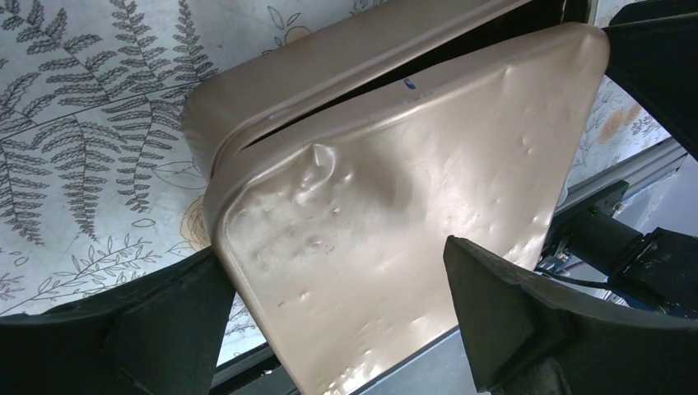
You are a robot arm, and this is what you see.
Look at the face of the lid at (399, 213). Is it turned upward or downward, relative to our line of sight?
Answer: down
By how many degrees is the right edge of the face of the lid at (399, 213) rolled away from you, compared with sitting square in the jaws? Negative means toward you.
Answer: 29
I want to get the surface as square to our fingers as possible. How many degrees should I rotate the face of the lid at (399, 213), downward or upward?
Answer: turn it down by 16°
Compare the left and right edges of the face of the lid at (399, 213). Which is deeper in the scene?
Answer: right
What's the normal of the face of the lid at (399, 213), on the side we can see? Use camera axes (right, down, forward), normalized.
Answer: [0.49, 0.48, -0.73]
